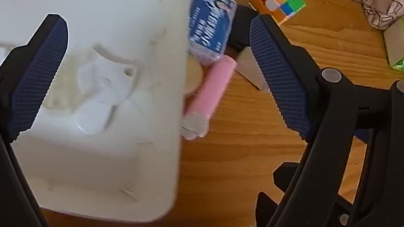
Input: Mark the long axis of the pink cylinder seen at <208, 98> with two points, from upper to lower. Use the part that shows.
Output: <228, 56> and <185, 140>
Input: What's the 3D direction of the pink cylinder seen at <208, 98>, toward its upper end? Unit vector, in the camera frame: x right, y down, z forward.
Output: [0.39, -0.82, 0.42]
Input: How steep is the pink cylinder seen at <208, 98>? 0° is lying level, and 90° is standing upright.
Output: 4 degrees
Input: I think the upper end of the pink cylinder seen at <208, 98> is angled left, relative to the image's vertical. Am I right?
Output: No
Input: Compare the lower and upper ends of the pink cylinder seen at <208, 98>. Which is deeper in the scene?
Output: Upper
